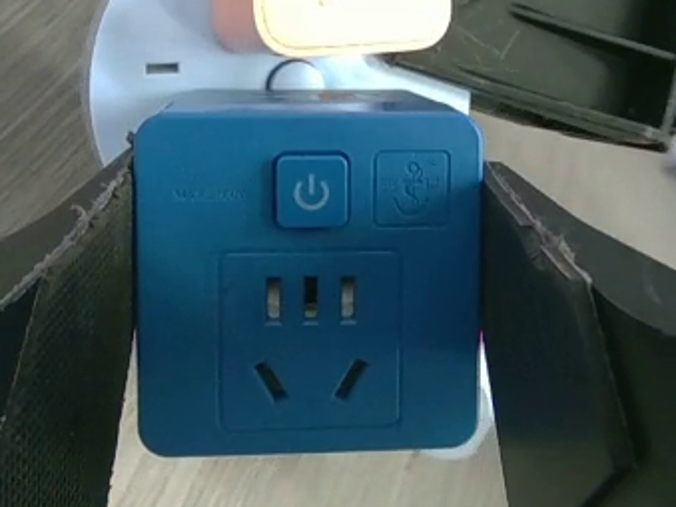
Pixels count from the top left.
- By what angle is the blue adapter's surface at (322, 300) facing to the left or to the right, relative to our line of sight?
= 3° right
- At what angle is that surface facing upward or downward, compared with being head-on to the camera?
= 14° down
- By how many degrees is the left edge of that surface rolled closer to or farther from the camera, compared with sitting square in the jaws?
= 3° closer
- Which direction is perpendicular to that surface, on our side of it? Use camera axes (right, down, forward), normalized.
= [0.07, 0.18, -0.98]
